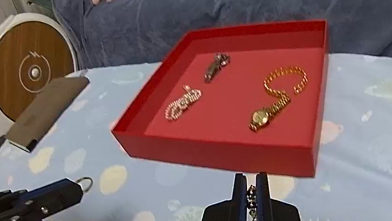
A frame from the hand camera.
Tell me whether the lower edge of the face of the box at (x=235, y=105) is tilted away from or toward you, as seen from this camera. toward
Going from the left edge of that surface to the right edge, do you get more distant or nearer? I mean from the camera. nearer
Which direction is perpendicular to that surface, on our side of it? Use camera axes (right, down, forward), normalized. x=-0.35, y=-0.71, z=-0.61
